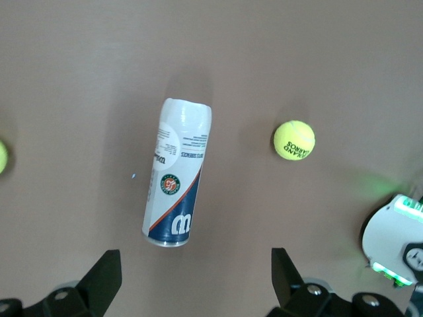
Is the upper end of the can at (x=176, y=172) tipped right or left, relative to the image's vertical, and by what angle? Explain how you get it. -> Ends: upper (x=189, y=101); lower (x=164, y=246)
Result: right by 10 degrees
